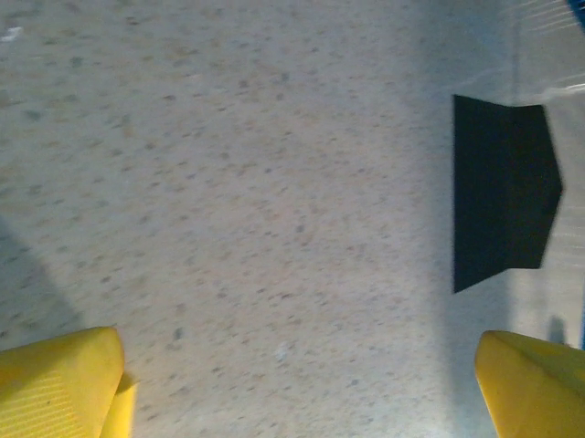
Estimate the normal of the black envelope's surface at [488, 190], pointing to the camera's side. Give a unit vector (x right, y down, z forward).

(0.60, 0.05, -0.80)

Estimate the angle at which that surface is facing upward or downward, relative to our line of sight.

down by 1°

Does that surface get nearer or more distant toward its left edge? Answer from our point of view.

nearer

